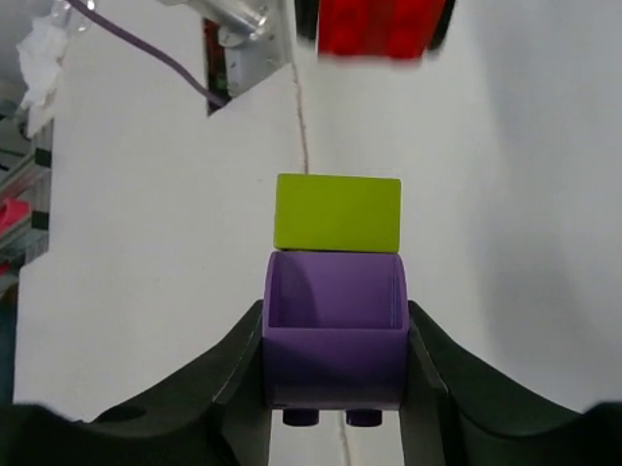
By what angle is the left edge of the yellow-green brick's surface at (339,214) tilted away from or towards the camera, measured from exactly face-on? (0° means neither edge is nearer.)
3 degrees towards
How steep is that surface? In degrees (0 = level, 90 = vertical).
40 degrees
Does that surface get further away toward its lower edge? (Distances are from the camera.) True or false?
False
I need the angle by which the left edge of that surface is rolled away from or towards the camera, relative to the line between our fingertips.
3 degrees towards
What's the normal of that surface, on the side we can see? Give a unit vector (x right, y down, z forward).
[0.00, -0.17, -0.99]
